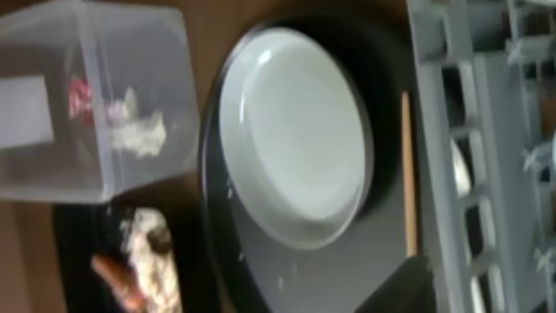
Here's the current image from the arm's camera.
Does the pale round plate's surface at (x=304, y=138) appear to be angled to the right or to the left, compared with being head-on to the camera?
Left
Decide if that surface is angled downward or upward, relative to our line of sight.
Down
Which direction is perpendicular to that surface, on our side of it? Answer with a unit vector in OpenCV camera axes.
[-0.79, 0.21, -0.58]
